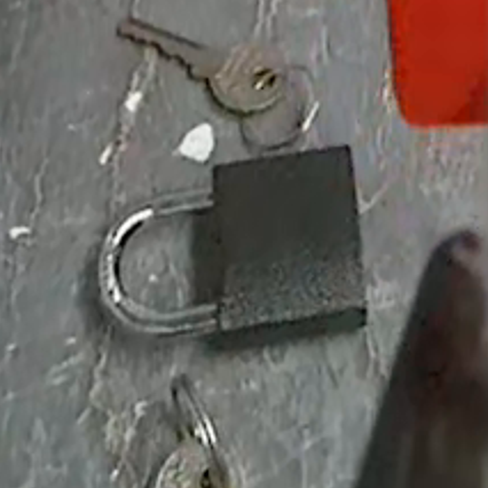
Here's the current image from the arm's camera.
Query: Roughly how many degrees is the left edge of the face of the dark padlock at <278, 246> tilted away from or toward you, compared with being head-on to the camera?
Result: Away by 4°.
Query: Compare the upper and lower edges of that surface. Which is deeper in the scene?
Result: Upper.
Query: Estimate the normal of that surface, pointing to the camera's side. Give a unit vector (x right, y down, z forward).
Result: [-0.07, -0.43, -0.90]
